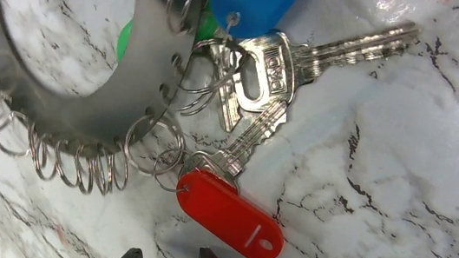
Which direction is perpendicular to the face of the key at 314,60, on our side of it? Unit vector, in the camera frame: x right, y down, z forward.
x=-0.37, y=0.15, z=-0.92

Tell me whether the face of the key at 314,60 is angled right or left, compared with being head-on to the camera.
left

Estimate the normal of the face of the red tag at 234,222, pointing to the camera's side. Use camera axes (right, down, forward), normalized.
x=-0.37, y=0.16, z=-0.92

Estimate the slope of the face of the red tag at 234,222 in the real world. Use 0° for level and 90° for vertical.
1°

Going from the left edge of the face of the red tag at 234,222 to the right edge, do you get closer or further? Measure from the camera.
closer

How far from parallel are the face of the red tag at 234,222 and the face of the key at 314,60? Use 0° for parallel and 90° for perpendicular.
1°

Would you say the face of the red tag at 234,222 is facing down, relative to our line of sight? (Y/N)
Y

